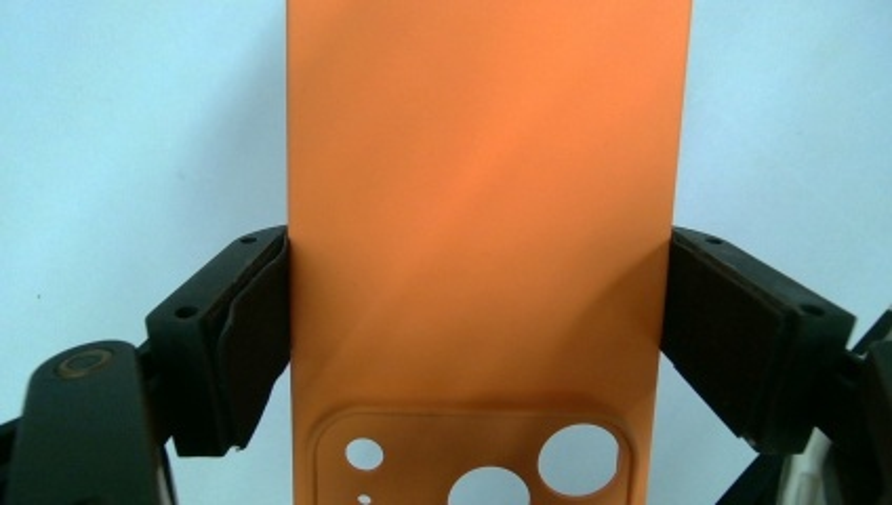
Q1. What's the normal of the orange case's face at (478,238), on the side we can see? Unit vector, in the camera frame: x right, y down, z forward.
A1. x=0.02, y=0.13, z=-0.99

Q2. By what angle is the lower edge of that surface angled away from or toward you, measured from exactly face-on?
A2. Away by 6 deg.

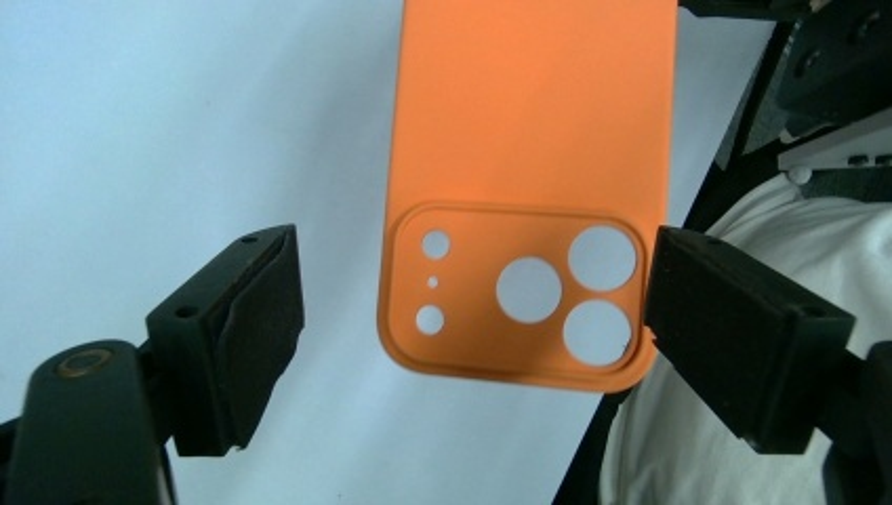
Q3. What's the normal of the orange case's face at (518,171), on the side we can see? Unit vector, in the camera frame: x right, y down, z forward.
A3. x=-0.09, y=-0.06, z=-0.99

